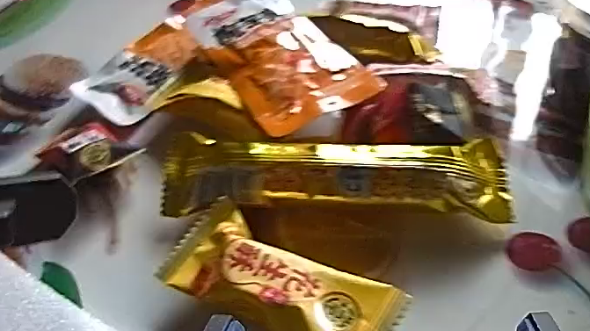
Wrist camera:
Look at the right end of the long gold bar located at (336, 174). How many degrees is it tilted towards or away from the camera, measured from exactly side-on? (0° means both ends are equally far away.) Towards by 8 degrees.
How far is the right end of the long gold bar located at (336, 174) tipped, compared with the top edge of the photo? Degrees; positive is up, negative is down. -2
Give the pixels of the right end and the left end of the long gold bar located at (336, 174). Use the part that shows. (513, 180) and (160, 169)
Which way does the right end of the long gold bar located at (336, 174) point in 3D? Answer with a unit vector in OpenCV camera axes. [0.98, 0.03, -0.20]
